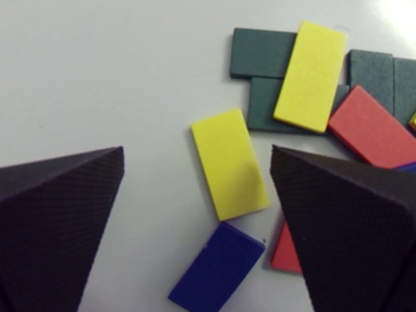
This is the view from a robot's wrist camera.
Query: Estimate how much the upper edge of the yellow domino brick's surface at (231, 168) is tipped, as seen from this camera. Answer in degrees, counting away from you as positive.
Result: -2
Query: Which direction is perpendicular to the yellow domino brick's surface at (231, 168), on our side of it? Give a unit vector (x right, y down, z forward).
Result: [-0.10, 0.00, -1.00]
